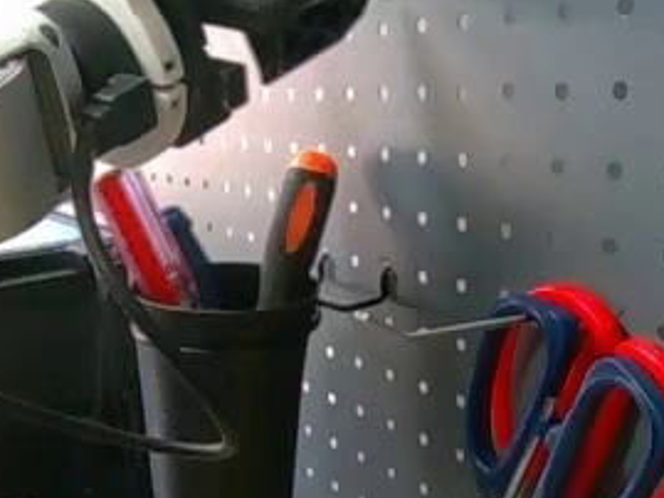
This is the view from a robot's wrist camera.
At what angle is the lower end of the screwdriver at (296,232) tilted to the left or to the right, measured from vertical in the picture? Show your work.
Ends: lower (274,311); upper (319,150)
Result: to the left by 15 degrees
